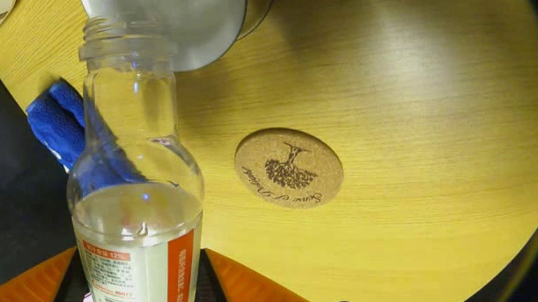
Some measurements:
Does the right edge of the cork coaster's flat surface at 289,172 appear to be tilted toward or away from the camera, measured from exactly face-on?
toward the camera
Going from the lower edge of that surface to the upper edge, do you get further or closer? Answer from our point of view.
closer
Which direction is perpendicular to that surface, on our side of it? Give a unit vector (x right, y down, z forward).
x=-0.29, y=0.60, z=-0.75
